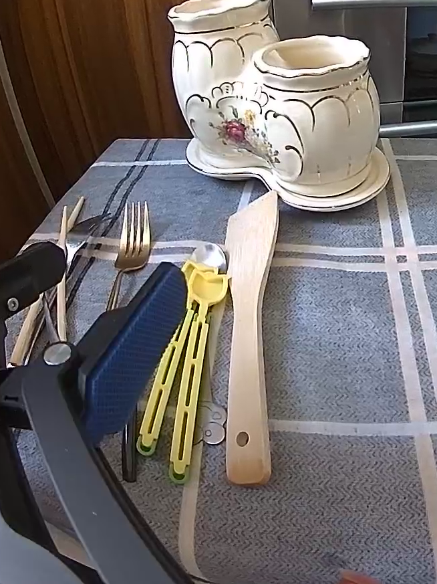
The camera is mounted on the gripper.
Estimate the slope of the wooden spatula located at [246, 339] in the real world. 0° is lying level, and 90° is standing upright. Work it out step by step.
Ends: upper [252, 190]; lower [249, 485]
Axis, lower to upper (right, down, forward): x=0.09, y=-0.77, z=0.63
Up: x=-0.22, y=-0.64, z=-0.74
Result: 1°

